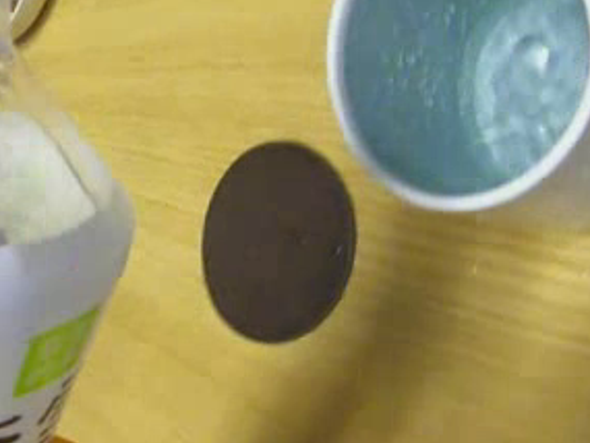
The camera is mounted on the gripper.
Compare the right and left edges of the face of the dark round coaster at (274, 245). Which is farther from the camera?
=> Left
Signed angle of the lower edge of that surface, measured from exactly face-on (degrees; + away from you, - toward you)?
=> -3
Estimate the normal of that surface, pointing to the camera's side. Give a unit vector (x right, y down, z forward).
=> [-0.65, -0.05, -0.76]
